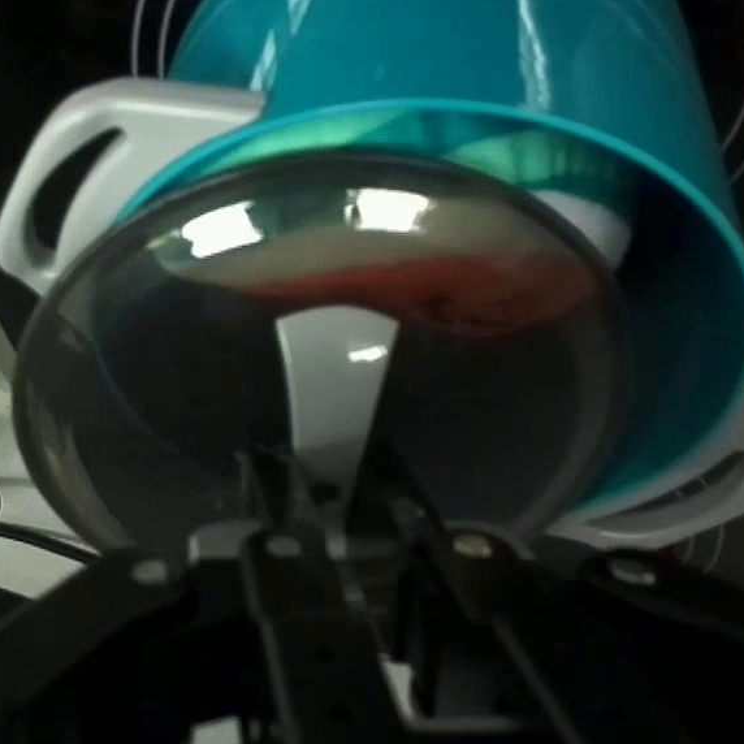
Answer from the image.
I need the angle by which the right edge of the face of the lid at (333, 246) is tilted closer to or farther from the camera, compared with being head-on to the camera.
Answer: 3 deg farther
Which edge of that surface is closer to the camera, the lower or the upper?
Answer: upper
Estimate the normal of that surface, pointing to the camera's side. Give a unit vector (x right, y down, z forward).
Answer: x=0.06, y=0.67, z=-0.74
